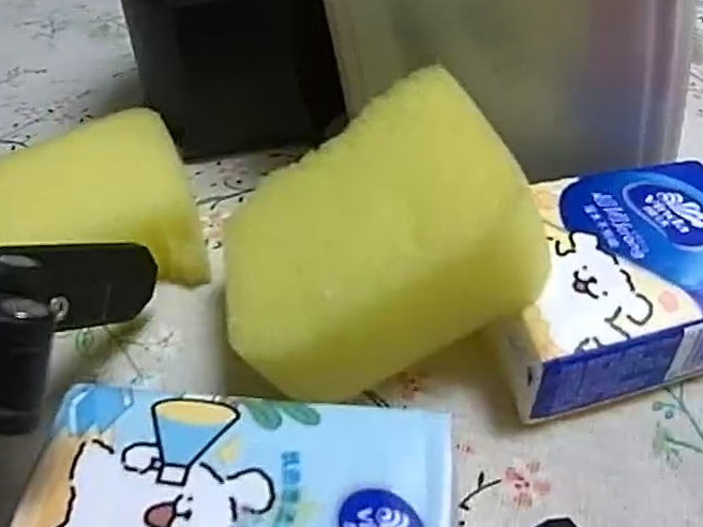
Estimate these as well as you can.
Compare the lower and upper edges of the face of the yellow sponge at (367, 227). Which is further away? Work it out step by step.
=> Normal (right, down, forward): (-0.47, -0.53, -0.71)
Result: Upper.
